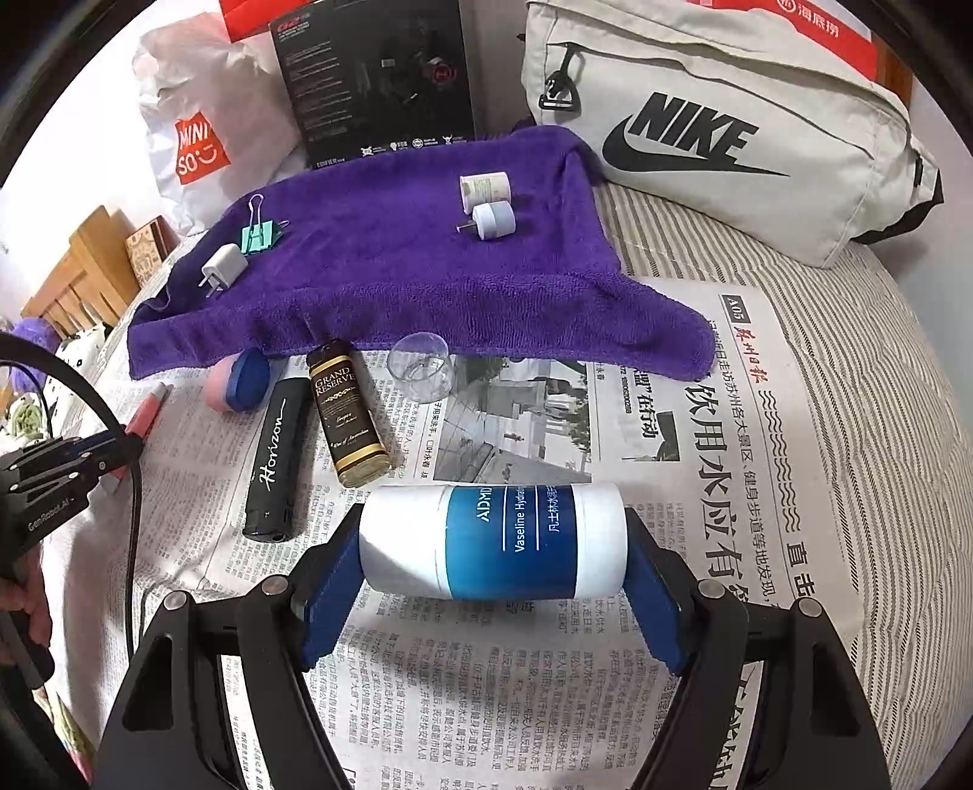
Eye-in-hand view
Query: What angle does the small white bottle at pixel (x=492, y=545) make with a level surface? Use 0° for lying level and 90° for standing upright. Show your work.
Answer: Ends: left (x=359, y=537); right (x=626, y=541)
Axis, right to left (right, down, forward): x=-0.99, y=0.03, z=0.12
Up: x=-0.08, y=-0.58, z=-0.81
Result: 2 degrees
